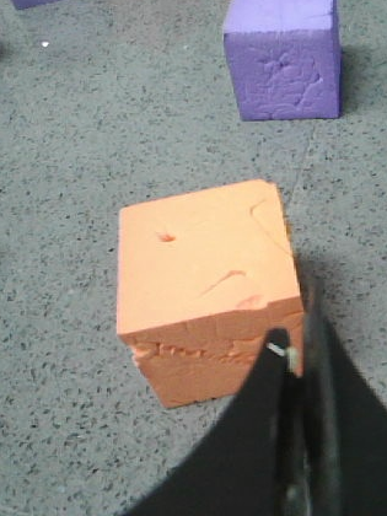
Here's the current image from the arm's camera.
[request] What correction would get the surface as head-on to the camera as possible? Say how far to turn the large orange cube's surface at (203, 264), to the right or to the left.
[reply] turn it to the right by 15°
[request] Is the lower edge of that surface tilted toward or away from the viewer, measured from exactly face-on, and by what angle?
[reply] toward the viewer by 37°
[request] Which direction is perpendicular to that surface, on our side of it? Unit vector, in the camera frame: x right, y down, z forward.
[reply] (-0.21, -0.60, -0.77)
